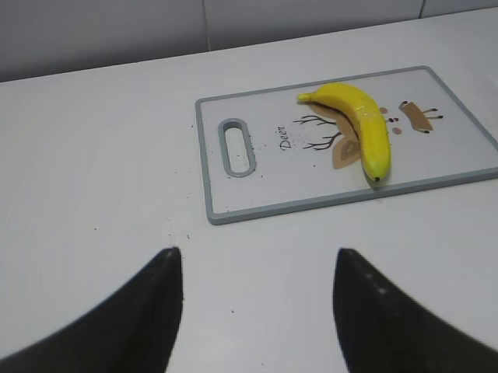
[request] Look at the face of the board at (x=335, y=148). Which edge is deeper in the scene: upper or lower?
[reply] upper
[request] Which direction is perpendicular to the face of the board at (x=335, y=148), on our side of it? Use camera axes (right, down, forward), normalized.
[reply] [-0.06, -0.64, -0.77]
